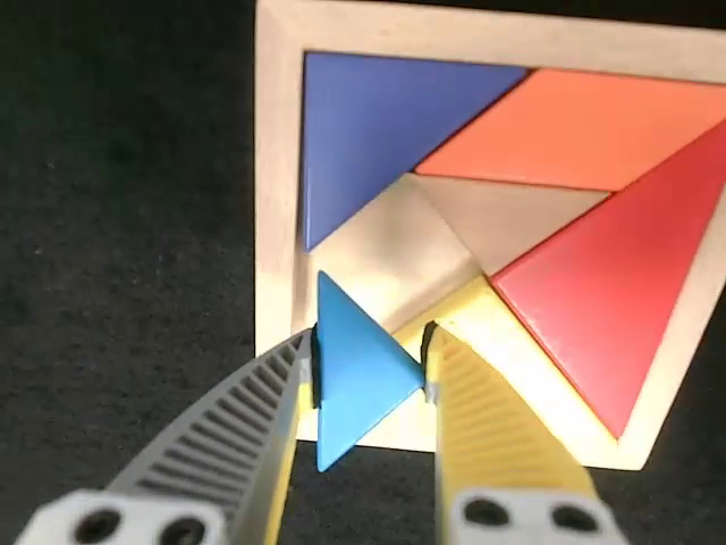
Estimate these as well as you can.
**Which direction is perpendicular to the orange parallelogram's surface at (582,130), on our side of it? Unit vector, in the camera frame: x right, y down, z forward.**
x=-0.02, y=0.46, z=-0.89

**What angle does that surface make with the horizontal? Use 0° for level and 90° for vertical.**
3°

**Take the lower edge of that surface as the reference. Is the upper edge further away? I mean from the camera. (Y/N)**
N

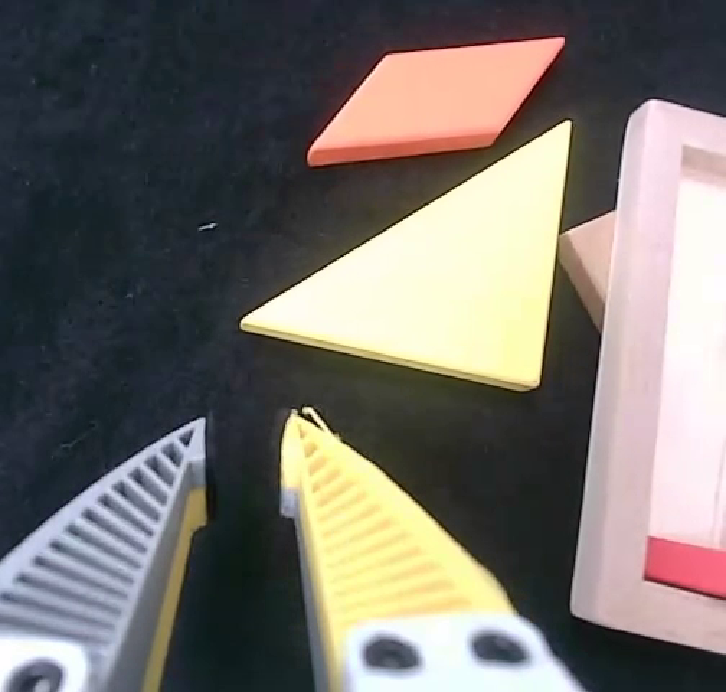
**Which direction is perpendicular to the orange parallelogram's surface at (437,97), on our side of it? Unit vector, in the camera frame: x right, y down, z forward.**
x=0.16, y=-0.33, z=-0.93

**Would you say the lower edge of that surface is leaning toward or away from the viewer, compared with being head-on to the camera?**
Toward

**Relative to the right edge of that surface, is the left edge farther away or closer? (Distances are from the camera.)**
Closer

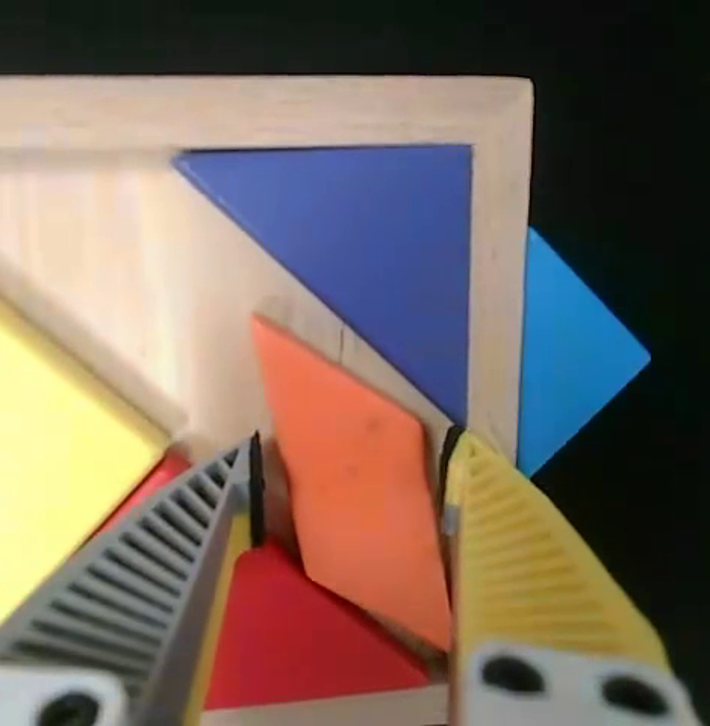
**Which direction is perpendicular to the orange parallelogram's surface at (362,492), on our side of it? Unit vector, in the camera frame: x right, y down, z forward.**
x=0.11, y=0.28, z=-0.95

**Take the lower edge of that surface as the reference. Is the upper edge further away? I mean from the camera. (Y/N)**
N

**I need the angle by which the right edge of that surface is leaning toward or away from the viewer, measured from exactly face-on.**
Away by 8°

